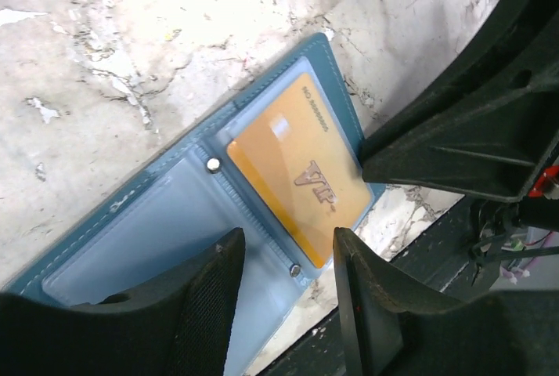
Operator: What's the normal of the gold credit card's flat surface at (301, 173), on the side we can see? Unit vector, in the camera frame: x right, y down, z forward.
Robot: x=0.54, y=0.16, z=-0.83
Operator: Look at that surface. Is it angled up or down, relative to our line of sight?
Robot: down
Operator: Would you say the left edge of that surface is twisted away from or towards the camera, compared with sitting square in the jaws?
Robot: towards
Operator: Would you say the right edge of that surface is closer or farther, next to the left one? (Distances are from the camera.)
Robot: farther
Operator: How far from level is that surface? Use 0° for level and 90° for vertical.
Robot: 2°
